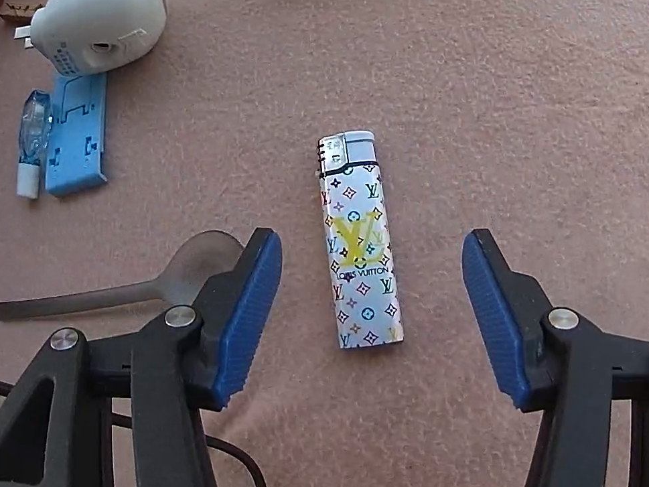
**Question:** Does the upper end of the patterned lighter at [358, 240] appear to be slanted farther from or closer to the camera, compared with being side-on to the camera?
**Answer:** farther from the camera

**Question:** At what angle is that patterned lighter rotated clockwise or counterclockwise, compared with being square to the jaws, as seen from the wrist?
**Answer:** counterclockwise by 10 degrees

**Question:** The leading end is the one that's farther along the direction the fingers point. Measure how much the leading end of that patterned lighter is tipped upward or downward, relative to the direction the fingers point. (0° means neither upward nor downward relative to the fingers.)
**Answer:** upward by 52 degrees

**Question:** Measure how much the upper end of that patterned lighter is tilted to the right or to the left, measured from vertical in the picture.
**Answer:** to the left by 8 degrees

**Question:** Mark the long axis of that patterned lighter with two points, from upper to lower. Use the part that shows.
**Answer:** [344, 132] and [373, 347]

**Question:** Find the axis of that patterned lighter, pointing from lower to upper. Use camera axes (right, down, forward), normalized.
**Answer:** [-0.11, -0.98, 0.15]

